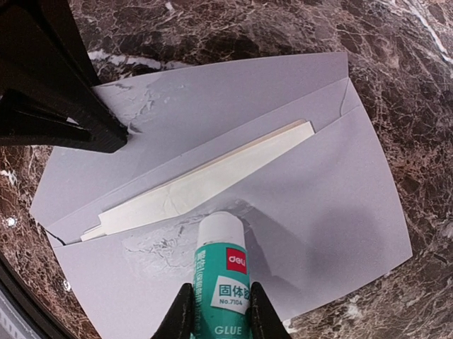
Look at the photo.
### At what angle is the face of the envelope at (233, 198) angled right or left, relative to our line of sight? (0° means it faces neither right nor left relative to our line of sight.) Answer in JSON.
{"direction": "left", "degrees": 5}

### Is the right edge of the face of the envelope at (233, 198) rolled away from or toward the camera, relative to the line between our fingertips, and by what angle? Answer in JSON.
{"direction": "toward", "degrees": 8}

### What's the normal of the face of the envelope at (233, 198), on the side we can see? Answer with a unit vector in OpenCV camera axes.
(-0.12, 0.07, -0.99)

